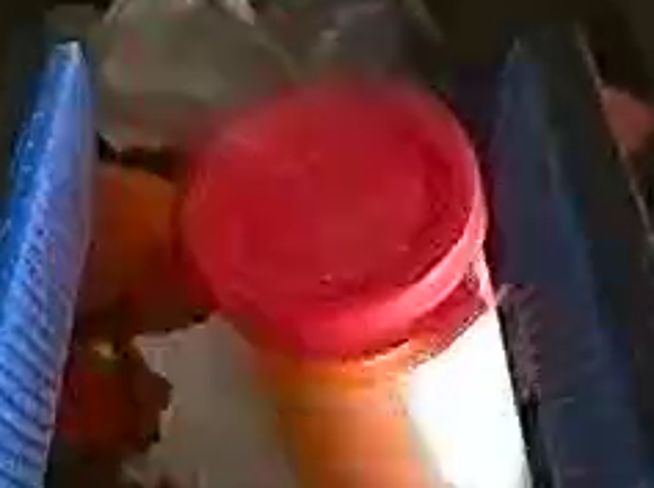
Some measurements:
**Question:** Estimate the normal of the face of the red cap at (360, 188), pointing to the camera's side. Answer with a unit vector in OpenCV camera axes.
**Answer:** x=-0.13, y=-0.66, z=-0.74

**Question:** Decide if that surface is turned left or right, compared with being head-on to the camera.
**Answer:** left

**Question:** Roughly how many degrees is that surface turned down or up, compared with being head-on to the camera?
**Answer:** up by 44 deg

